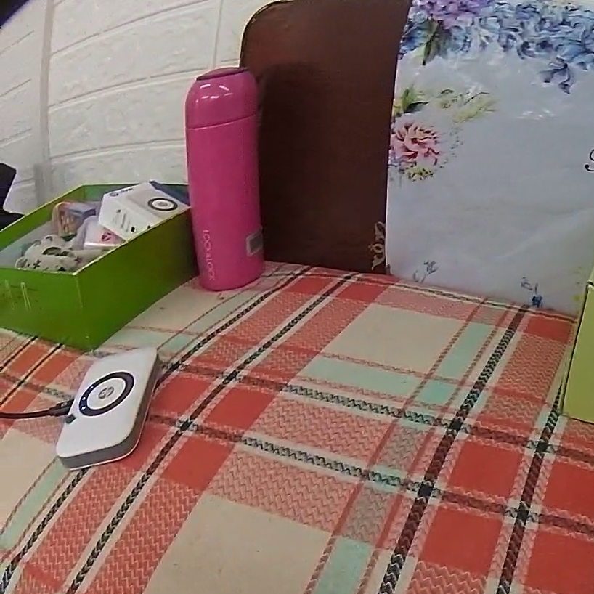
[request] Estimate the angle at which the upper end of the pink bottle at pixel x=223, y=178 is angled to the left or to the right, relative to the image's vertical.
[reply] 1 degree left
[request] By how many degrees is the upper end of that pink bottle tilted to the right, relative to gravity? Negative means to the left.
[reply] 1
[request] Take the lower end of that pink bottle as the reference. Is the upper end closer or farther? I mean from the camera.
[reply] closer
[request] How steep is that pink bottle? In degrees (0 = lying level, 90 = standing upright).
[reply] 89 degrees
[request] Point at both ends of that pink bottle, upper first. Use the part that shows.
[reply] x=226, y=68 and x=231, y=288
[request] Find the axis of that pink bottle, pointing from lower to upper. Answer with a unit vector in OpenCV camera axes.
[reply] [-0.09, -0.89, -0.45]
